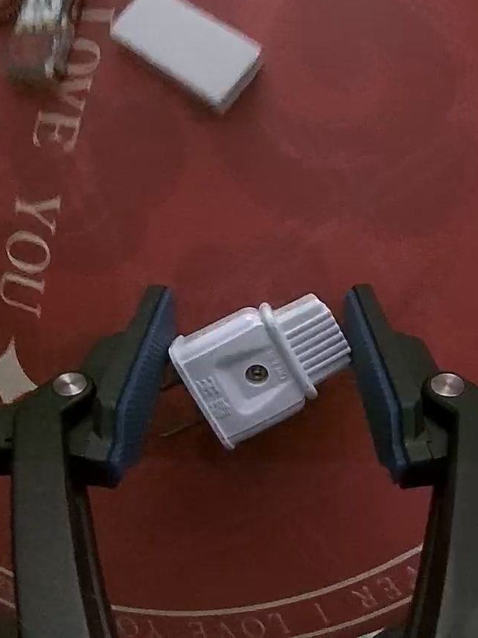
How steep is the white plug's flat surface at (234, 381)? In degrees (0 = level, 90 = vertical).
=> 12°
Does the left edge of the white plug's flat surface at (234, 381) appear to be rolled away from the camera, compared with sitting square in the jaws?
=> nope
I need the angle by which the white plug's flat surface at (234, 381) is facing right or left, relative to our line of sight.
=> right by 6°
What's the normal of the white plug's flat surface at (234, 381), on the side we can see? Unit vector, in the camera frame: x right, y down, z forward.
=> x=0.11, y=0.00, z=-0.99
